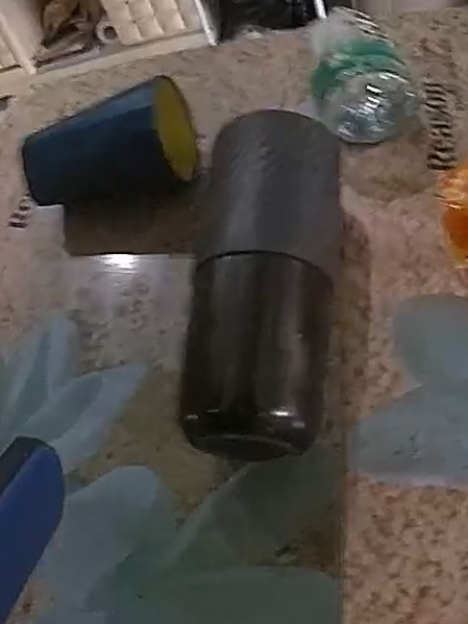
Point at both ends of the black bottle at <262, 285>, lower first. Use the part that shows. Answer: <255, 460> and <274, 110>
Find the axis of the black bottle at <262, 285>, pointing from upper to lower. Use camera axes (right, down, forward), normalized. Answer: [-0.07, 0.93, -0.36]
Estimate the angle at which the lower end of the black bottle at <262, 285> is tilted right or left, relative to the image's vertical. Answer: left by 3°
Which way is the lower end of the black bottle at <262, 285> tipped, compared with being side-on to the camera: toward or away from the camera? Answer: toward
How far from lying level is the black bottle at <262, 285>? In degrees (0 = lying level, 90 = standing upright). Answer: 8°
